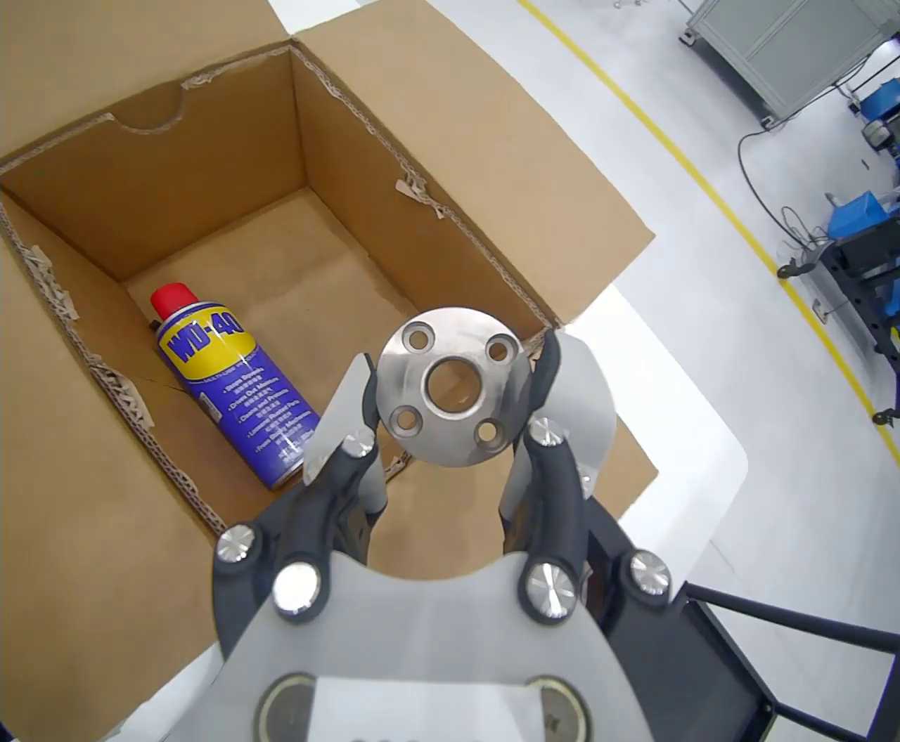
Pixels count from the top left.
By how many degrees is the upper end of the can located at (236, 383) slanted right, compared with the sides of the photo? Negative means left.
-37
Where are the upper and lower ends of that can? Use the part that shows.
(165, 285) and (301, 469)
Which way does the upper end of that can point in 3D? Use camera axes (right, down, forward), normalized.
x=-0.62, y=-0.78, z=-0.01
